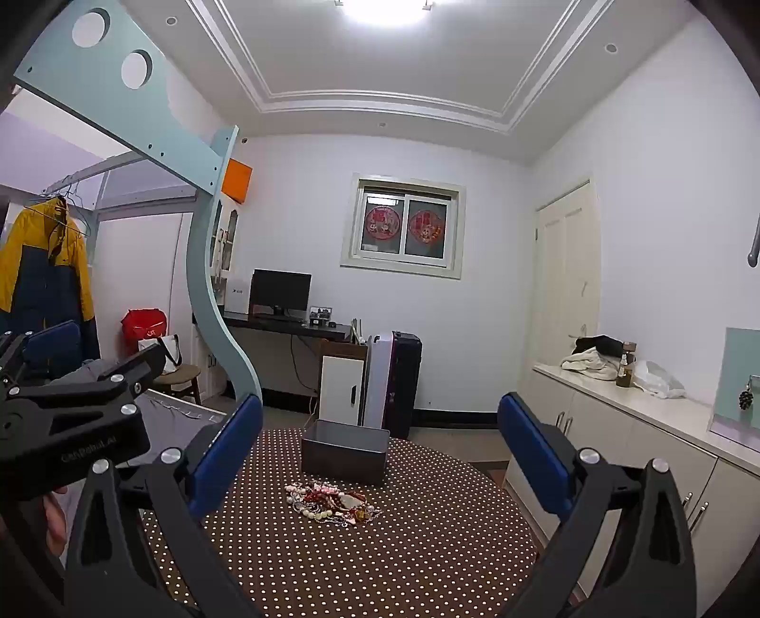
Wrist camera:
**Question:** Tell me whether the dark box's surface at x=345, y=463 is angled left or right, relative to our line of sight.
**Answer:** Left

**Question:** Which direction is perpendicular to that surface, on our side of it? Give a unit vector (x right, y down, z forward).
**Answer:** [-0.10, -0.01, -1.00]

